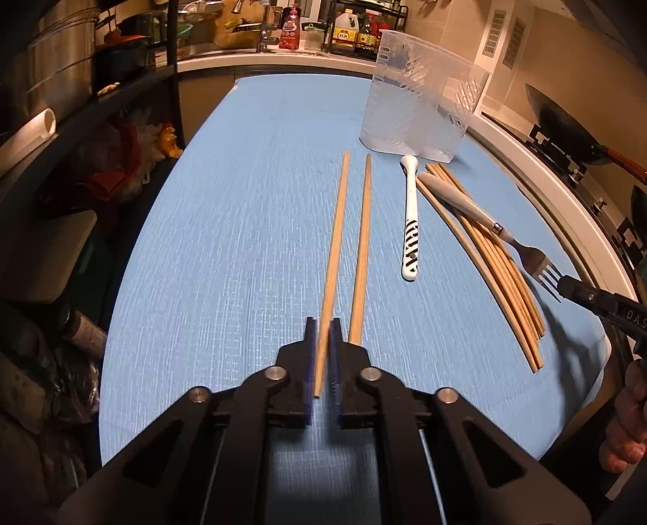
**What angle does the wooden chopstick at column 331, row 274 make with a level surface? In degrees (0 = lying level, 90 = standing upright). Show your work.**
Ends: upper column 347, row 150; lower column 315, row 397
Axis, lower to upper (right, down, forward): (0.12, -0.76, 0.64)
Up: (0.14, -0.61, -0.78)
Result: 1°

